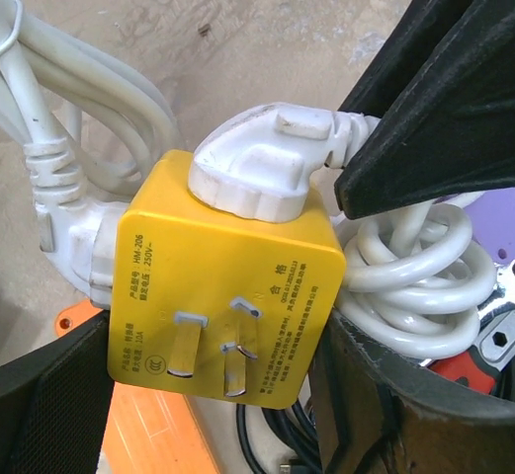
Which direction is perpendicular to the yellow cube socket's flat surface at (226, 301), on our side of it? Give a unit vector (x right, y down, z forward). (0.03, 0.43, -0.90)
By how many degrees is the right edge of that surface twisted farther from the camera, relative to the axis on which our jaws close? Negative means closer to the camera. -1
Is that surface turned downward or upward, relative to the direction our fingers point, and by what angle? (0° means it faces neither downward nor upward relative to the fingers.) up by 22°
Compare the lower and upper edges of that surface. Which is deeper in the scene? lower
